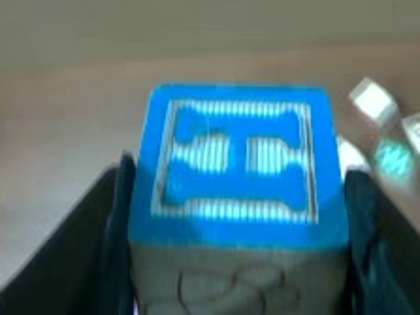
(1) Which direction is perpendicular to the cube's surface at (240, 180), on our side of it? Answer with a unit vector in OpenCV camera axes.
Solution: x=-0.08, y=-0.60, z=-0.80
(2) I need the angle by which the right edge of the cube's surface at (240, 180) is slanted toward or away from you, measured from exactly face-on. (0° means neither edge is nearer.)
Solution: 3 degrees toward.
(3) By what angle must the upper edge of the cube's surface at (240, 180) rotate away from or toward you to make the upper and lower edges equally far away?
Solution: Turn it 35 degrees toward me.
